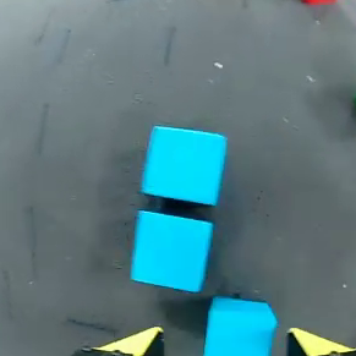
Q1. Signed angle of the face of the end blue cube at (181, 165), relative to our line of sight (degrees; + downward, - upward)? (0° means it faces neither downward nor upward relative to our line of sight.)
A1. -9

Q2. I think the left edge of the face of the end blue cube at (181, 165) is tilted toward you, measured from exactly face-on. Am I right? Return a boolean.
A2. False

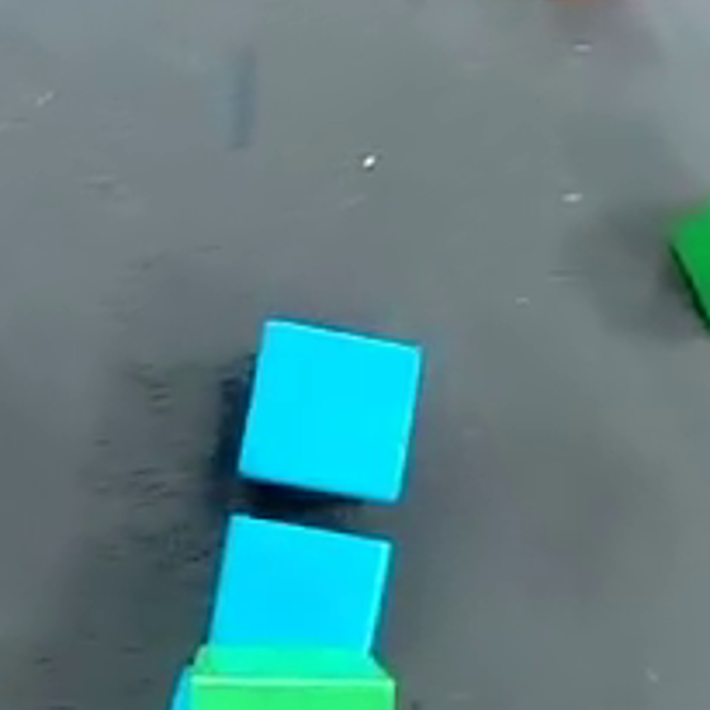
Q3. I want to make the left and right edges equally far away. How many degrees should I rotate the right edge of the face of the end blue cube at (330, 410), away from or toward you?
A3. Turn it 6 deg toward me.

